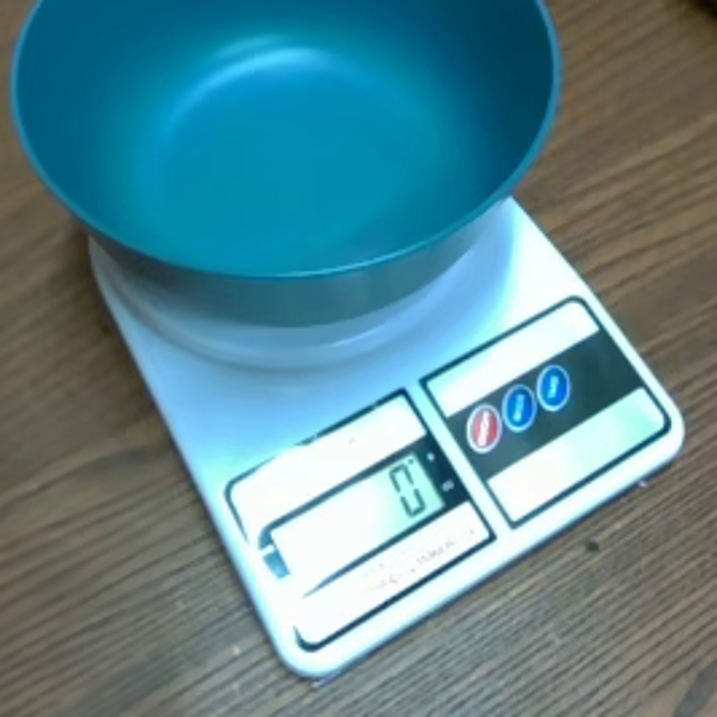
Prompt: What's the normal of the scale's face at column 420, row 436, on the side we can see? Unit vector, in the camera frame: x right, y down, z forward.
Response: x=0.07, y=-0.35, z=-0.94

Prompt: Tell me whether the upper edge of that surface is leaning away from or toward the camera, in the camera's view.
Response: away

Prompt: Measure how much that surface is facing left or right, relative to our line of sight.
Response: 8° right

